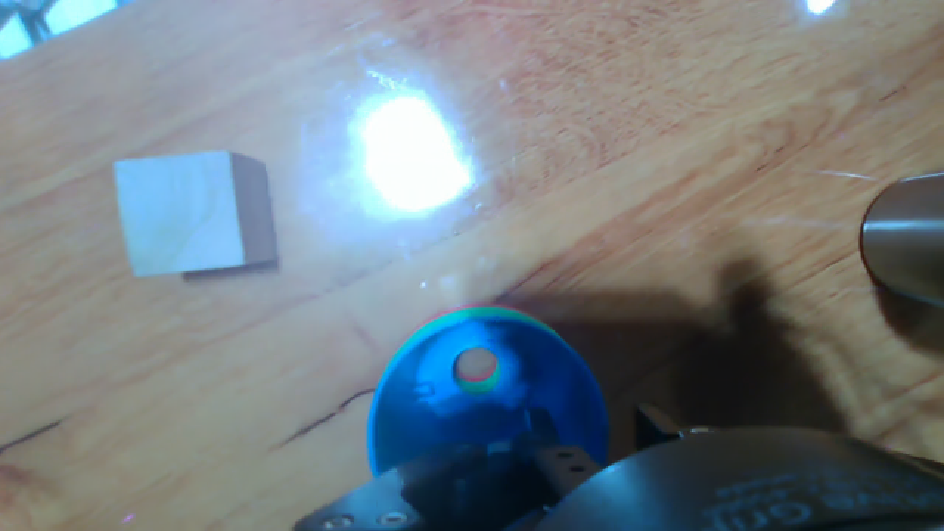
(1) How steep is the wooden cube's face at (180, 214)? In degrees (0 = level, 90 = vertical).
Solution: 1°.
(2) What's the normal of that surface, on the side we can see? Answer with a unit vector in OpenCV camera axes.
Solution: x=0.04, y=0.06, z=-1.00
